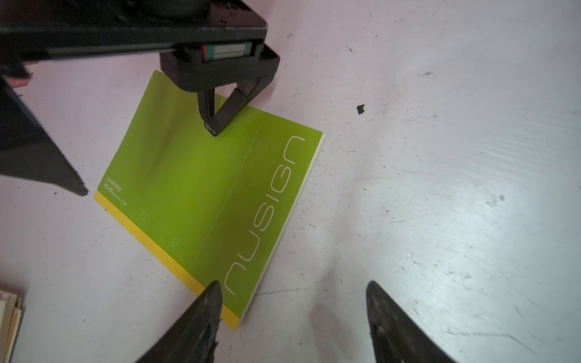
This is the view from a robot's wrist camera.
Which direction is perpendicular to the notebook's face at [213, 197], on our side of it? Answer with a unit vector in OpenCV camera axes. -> (-0.30, -0.18, -0.94)
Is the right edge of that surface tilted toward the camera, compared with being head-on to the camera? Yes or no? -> yes
